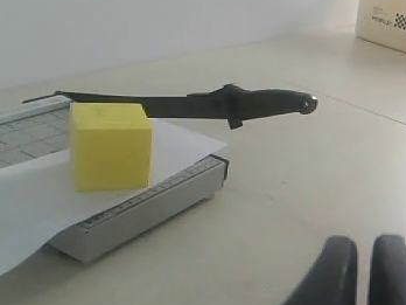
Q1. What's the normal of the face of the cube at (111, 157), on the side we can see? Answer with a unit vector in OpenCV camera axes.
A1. x=0.18, y=0.45, z=-0.87

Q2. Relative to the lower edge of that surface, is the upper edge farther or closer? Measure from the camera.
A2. Closer.

